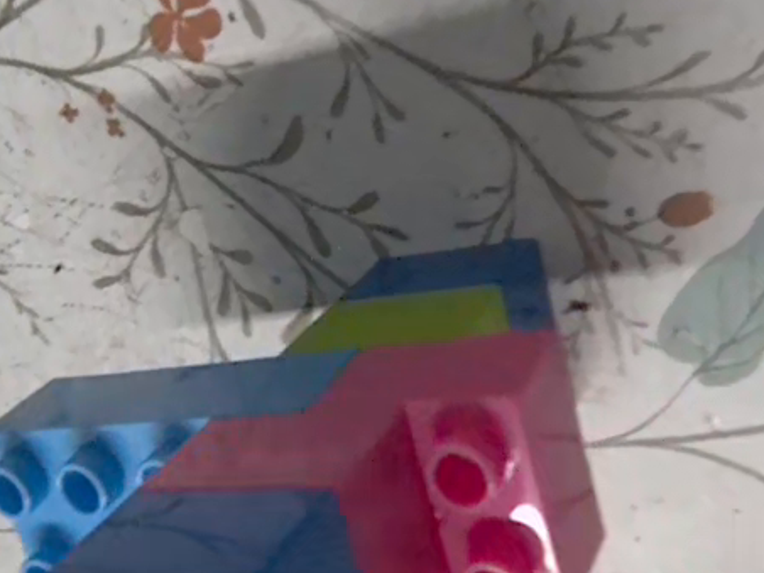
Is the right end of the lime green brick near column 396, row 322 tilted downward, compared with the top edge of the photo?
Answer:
nope
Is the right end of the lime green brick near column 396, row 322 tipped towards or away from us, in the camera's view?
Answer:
towards
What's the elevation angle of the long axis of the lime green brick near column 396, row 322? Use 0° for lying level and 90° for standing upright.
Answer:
13°
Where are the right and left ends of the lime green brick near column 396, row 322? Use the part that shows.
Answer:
column 507, row 306 and column 285, row 338
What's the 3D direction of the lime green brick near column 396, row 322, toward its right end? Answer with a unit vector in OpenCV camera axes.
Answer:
(0.95, -0.14, -0.27)
